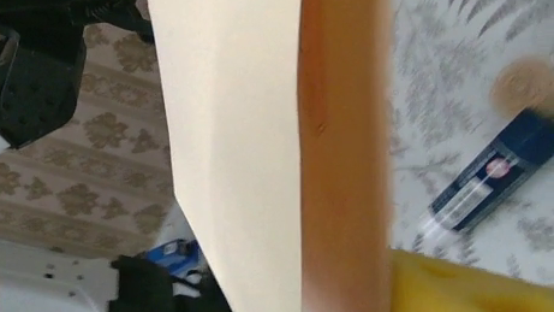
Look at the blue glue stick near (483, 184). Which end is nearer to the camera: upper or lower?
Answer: Upper
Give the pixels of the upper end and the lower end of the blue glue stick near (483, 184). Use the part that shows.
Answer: (548, 117) and (424, 246)
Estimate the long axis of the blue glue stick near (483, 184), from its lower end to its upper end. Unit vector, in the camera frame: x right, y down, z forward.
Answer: [0.46, -0.73, -0.50]
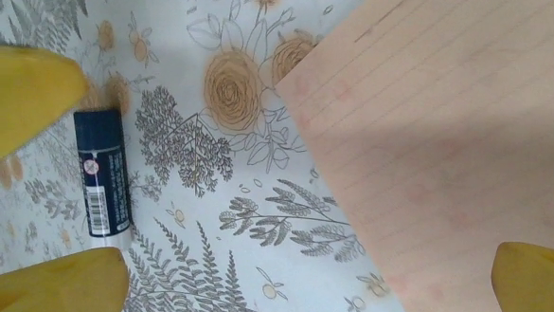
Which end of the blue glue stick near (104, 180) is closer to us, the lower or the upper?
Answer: Upper
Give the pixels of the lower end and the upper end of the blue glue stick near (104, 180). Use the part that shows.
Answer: (115, 252) and (93, 109)
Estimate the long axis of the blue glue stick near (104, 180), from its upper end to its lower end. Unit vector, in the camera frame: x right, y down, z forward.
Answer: [0.06, 0.96, 0.25]
